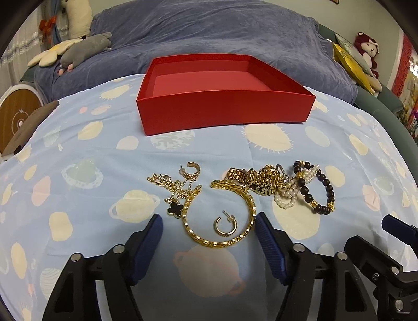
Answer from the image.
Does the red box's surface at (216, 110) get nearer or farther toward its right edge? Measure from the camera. Farther
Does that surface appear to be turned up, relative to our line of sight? No
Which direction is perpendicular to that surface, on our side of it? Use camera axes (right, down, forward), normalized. [0.22, 0.72, -0.66]
